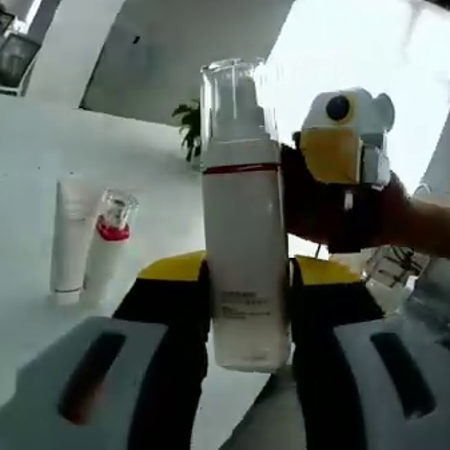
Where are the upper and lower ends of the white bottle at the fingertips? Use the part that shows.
(x=231, y=59) and (x=254, y=372)
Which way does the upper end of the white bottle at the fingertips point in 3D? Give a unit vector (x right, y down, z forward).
x=-0.07, y=-0.99, z=-0.15
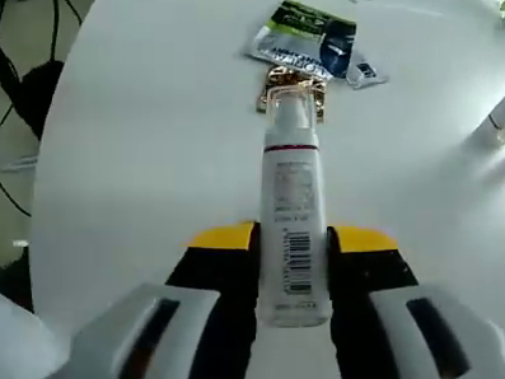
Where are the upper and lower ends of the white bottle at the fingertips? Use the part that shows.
(x=289, y=86) and (x=293, y=326)
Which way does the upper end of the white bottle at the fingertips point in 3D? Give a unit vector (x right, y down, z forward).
x=0.05, y=-0.94, z=0.34
